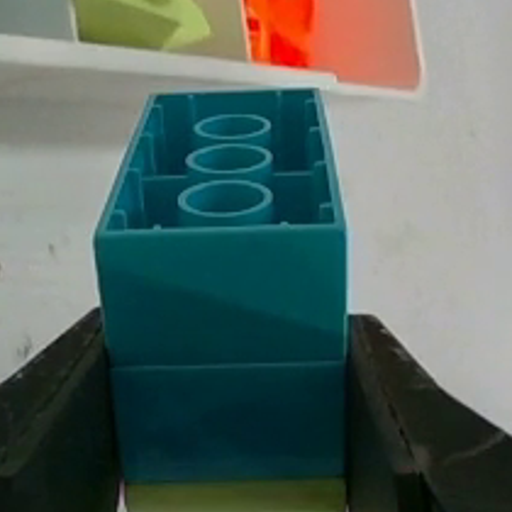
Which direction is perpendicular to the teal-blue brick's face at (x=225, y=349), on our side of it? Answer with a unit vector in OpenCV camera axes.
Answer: x=-0.02, y=0.41, z=-0.91
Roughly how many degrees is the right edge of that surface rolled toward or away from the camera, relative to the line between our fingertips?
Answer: 1 deg away
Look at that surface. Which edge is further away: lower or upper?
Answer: lower
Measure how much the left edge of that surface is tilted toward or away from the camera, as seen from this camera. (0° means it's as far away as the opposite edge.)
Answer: 3 deg away
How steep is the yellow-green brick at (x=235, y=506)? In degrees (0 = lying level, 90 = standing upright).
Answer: 56 deg
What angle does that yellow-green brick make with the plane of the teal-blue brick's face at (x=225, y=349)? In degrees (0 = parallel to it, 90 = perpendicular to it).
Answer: 0 deg
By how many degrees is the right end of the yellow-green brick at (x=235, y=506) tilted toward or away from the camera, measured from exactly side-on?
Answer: 3 deg toward
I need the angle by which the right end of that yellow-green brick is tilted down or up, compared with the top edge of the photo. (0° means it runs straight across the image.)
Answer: 2 deg up
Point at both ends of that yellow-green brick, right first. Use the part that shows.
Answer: (x=345, y=503) and (x=125, y=509)
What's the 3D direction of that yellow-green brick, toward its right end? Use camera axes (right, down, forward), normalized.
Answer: x=1.00, y=-0.03, z=-0.03
